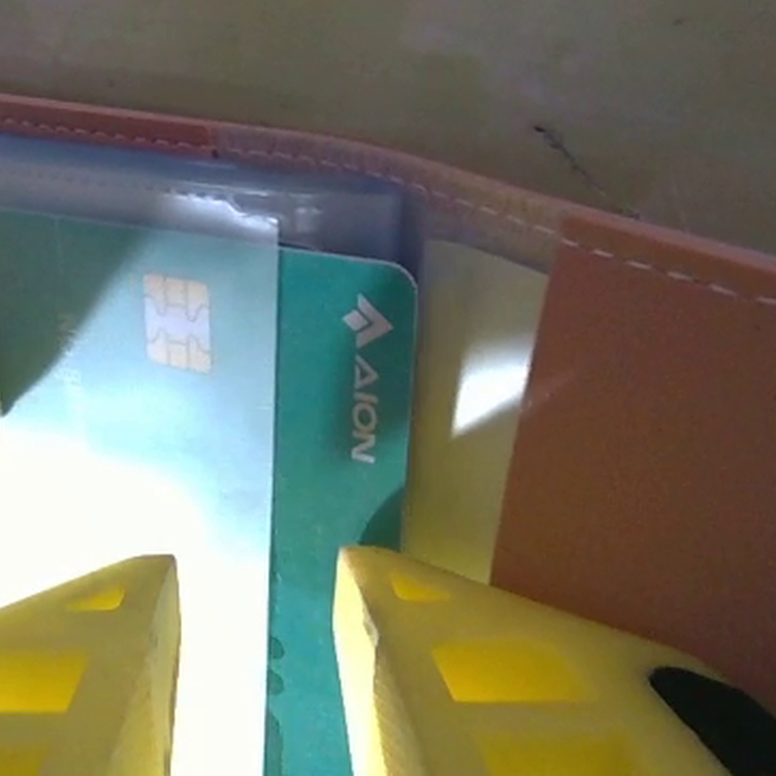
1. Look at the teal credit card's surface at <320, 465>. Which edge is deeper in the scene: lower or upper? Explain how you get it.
Normal (right, down, forward): x=-0.20, y=0.44, z=-0.87
Result: the lower edge
